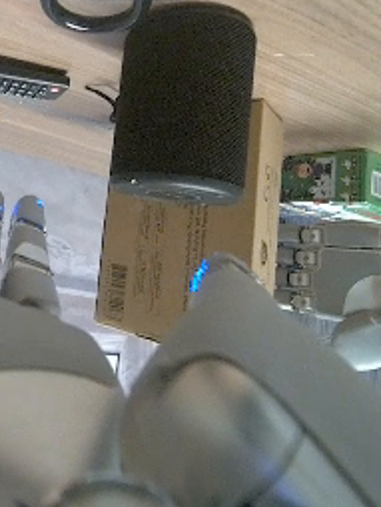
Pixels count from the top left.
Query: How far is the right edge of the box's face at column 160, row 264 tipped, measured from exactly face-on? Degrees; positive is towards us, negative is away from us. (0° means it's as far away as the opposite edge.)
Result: 25
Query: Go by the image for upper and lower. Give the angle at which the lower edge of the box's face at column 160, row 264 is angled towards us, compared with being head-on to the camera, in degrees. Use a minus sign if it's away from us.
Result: 4
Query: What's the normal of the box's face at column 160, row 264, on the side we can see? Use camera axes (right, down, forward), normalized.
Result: x=-0.36, y=-0.07, z=-0.93
